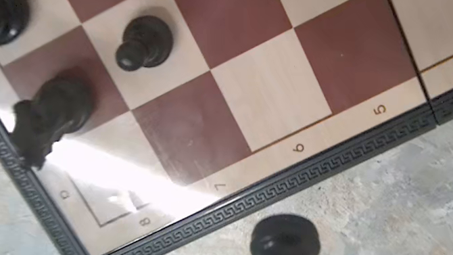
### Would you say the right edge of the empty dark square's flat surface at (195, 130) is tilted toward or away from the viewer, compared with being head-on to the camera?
toward the viewer

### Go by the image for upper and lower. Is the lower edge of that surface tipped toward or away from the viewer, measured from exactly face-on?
away from the viewer

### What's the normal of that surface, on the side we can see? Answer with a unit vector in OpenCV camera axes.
(-0.11, 0.39, -0.91)

